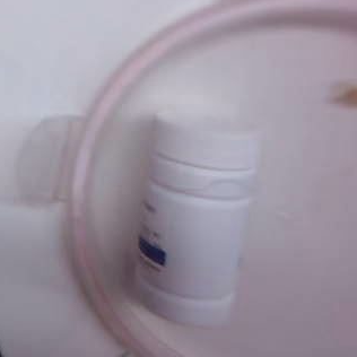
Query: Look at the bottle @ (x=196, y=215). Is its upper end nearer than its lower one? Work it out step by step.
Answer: Ends: upper (x=208, y=115); lower (x=183, y=324)
Axis, lower to upper (right, down, forward): x=0.13, y=-0.94, z=-0.32
Result: Yes
